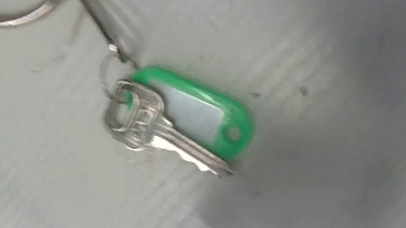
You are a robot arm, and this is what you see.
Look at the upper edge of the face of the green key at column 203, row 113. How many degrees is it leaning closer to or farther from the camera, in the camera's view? closer by 10°
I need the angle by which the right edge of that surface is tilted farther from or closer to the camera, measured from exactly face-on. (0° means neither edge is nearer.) closer by 19°
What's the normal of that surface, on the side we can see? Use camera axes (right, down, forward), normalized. (-0.32, 0.17, -0.93)
